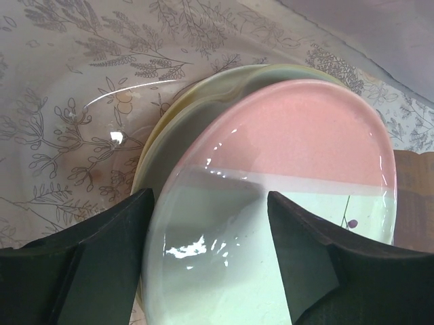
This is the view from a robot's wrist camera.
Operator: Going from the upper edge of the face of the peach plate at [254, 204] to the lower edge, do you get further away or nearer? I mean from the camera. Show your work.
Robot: Normal (right, down, forward): (0.46, 0.17, -0.87)
Result: Further away.
